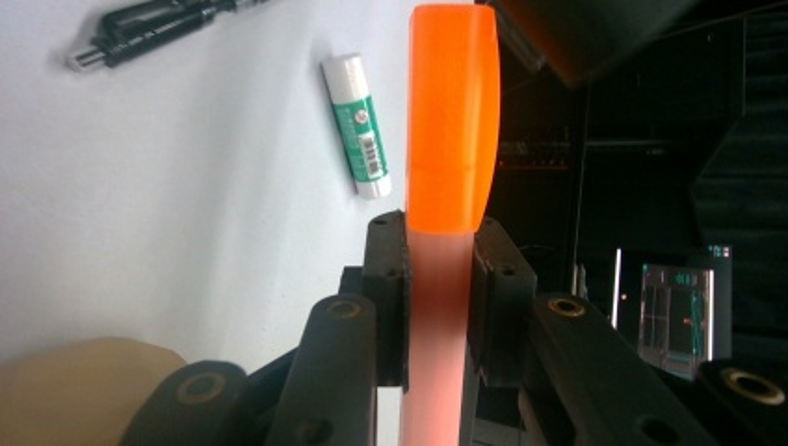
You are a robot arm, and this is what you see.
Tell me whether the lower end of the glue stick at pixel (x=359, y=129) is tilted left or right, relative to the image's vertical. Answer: Right
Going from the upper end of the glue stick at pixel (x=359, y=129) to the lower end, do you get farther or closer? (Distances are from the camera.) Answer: Farther
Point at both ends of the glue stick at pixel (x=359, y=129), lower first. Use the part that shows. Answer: (x=377, y=198) and (x=340, y=56)
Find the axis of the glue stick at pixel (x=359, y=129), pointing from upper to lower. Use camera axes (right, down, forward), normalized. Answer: [0.21, 0.84, 0.51]
